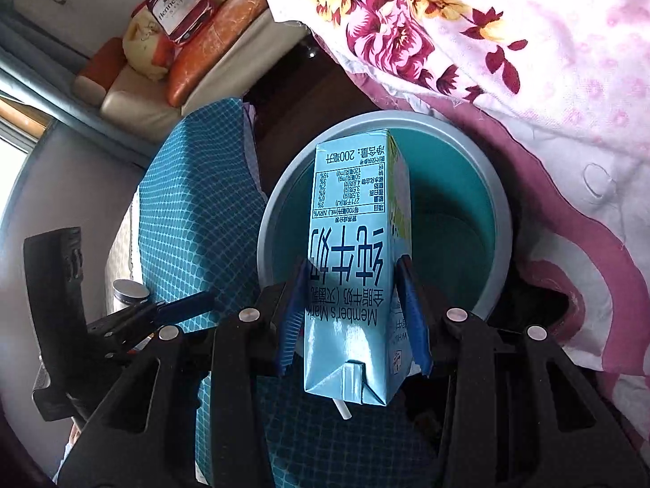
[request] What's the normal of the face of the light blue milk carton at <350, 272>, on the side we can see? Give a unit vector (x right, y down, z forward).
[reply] (-0.44, -0.16, -0.88)
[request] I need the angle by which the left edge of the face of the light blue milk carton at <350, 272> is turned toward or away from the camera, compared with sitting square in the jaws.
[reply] away by 21 degrees
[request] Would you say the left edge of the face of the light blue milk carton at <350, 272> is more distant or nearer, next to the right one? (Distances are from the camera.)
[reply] more distant
